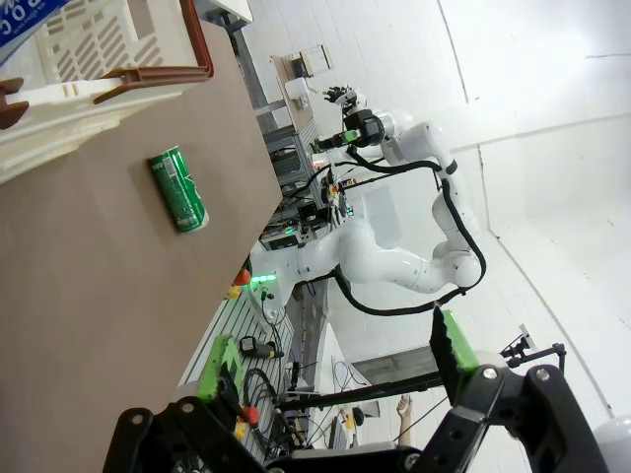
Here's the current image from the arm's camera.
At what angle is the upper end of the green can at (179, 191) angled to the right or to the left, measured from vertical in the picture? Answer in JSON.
{"direction": "left", "degrees": 24}
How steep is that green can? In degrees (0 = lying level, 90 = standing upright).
3 degrees
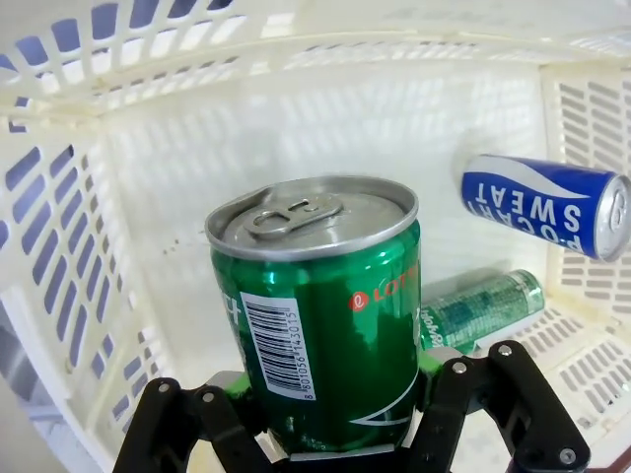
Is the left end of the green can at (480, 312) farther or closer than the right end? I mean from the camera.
closer
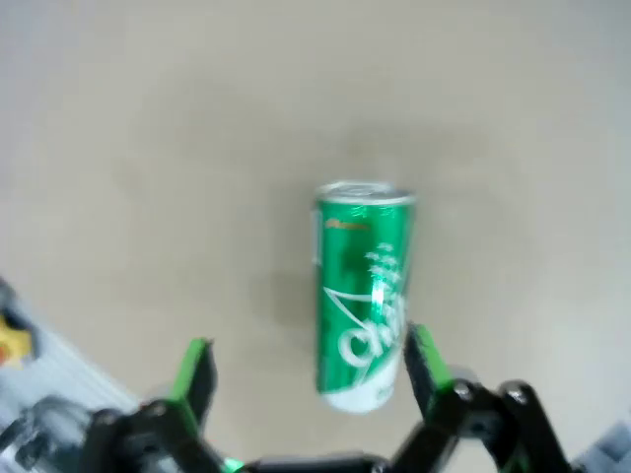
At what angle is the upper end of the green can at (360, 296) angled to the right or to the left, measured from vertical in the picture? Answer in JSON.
{"direction": "none", "degrees": 0}
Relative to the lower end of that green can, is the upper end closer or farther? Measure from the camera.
closer
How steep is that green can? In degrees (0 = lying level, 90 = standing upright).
3 degrees
